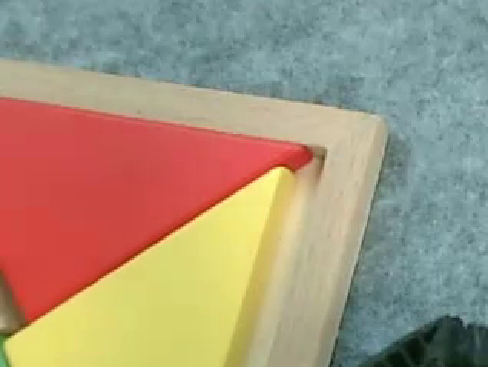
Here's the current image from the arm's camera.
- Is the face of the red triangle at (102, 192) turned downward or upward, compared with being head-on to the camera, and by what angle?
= Up by 21 degrees.
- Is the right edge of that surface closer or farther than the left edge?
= Closer.
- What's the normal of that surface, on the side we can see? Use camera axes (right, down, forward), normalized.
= (-0.41, -0.32, -0.86)
